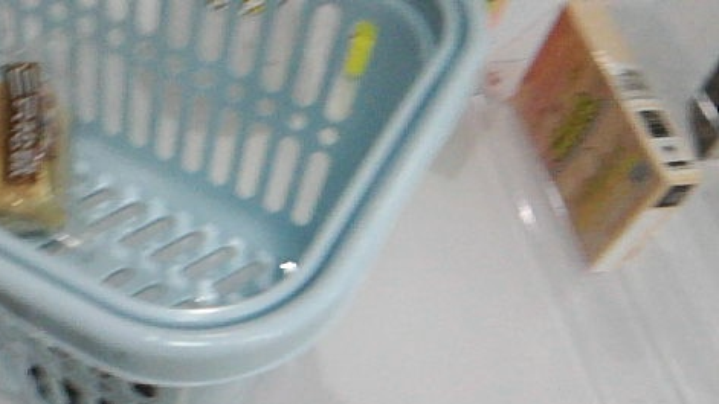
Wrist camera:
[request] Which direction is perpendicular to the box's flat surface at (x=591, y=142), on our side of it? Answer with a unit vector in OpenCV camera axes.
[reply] (-0.94, 0.03, -0.35)
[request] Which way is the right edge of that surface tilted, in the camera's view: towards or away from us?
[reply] Towards
